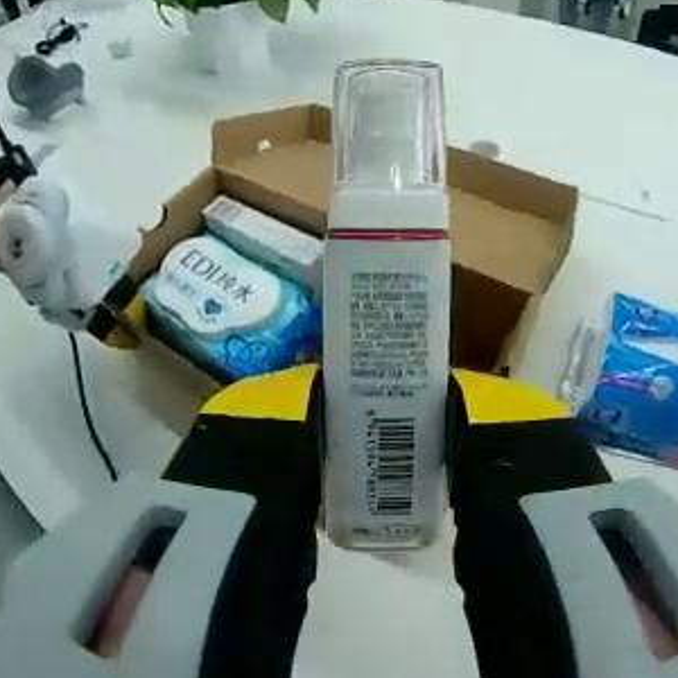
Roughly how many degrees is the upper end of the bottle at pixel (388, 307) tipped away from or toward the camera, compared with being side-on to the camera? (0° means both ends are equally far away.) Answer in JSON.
{"direction": "toward", "degrees": 6}
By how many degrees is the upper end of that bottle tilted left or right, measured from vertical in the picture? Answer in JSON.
{"direction": "right", "degrees": 2}
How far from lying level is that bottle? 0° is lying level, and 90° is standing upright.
41 deg
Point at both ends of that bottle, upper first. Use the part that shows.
(395, 62) and (376, 549)
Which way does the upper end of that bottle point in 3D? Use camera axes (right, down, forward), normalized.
(0.04, -0.99, -0.15)
